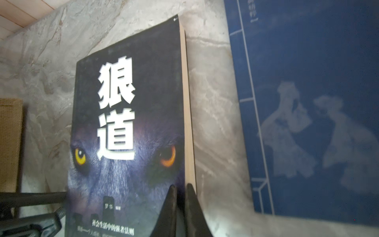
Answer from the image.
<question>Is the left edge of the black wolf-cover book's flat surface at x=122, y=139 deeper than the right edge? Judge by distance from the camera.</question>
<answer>yes</answer>
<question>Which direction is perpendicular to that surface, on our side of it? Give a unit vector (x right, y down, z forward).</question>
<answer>x=-0.34, y=-0.11, z=-0.93</answer>
